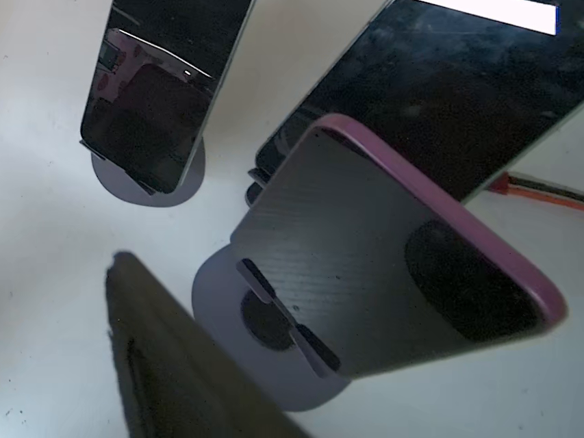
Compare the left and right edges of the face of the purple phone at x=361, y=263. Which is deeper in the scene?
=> the left edge
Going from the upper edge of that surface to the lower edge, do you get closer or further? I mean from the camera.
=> further
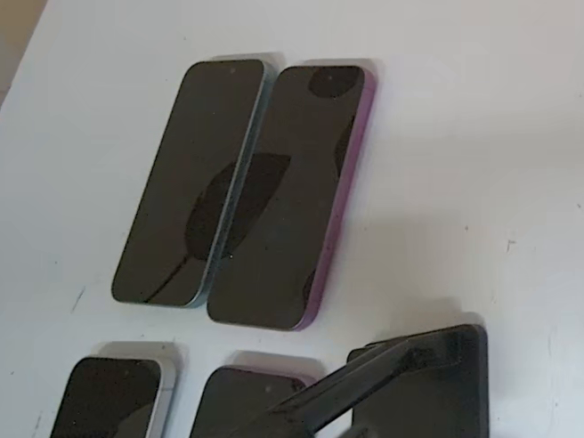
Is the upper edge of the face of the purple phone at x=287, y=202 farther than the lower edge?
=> yes
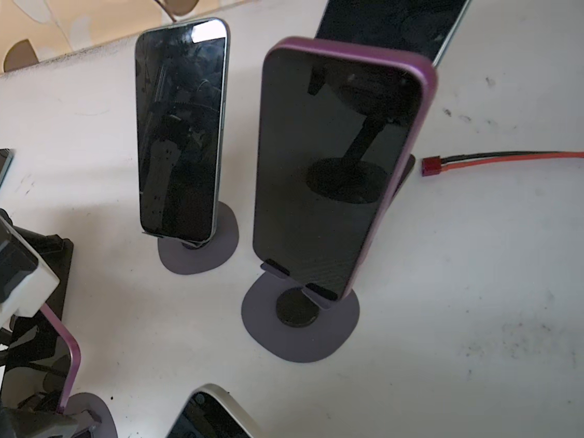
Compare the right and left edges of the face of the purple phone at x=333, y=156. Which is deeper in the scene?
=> the left edge
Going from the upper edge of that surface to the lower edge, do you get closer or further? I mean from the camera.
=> further
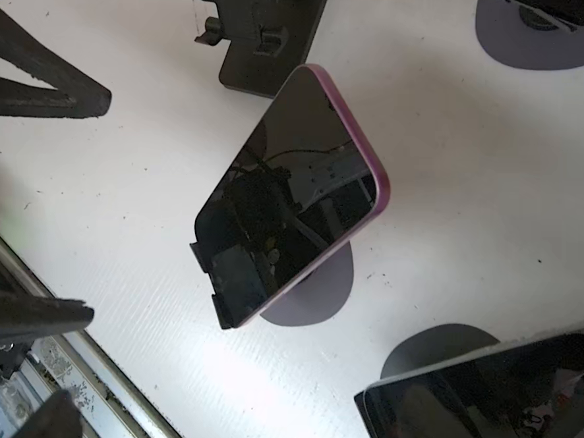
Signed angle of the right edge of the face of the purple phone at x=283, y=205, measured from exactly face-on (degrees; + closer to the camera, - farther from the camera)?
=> 48
